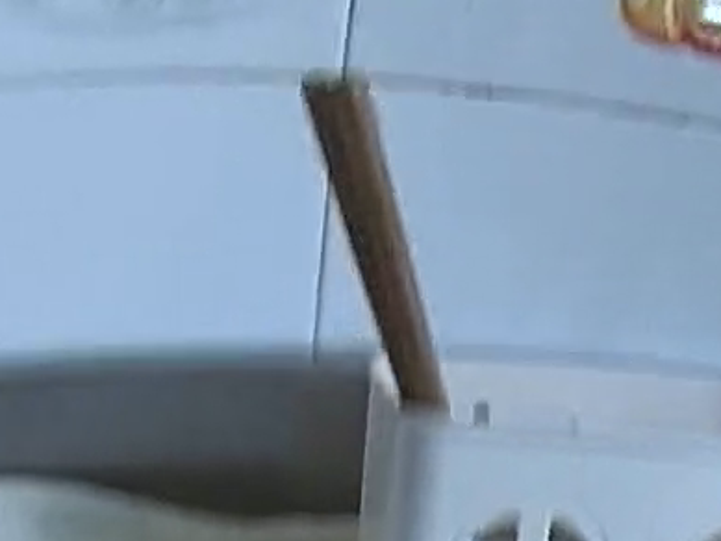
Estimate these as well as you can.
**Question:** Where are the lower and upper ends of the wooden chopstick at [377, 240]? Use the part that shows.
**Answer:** [427, 414] and [327, 69]

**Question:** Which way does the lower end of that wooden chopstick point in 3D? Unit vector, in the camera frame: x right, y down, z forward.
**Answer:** (0.26, 0.85, 0.47)

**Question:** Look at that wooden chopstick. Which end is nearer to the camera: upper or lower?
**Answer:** The upper end

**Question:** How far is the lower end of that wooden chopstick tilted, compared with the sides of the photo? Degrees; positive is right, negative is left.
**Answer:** 16

